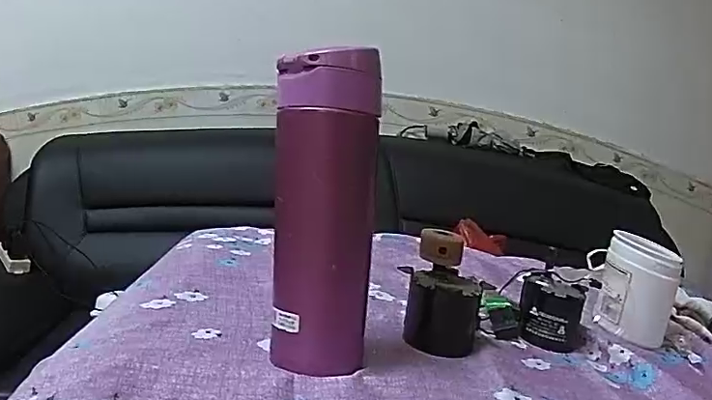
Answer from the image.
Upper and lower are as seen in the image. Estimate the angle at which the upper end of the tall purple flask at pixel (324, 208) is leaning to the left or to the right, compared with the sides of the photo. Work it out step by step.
Ends: upper (325, 44); lower (316, 375)
Result: Right by 2 degrees

